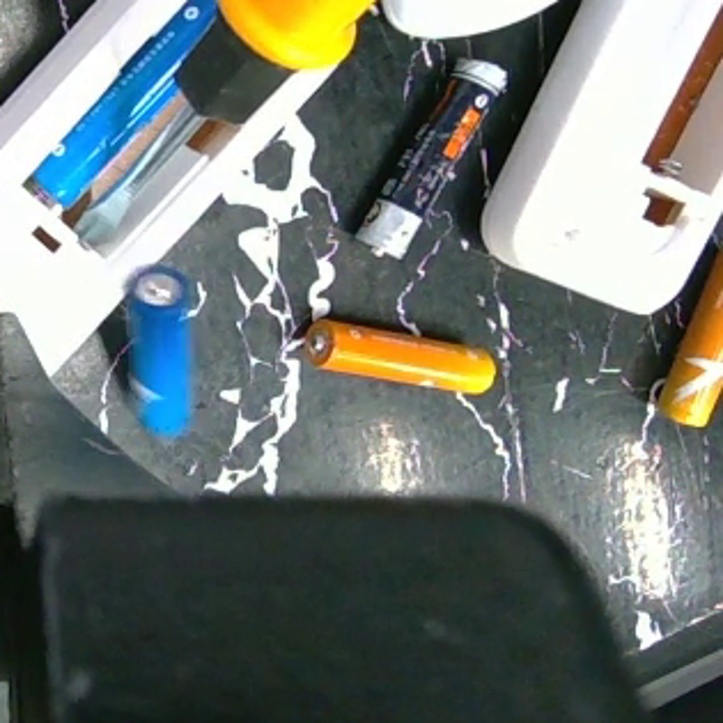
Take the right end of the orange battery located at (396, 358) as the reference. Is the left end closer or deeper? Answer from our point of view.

closer

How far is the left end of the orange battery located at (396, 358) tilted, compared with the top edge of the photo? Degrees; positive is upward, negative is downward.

11

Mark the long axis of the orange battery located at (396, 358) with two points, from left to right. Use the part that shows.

(305, 341) and (494, 376)

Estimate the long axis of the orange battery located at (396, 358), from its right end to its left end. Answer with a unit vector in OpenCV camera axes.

(-0.78, -0.13, -0.61)

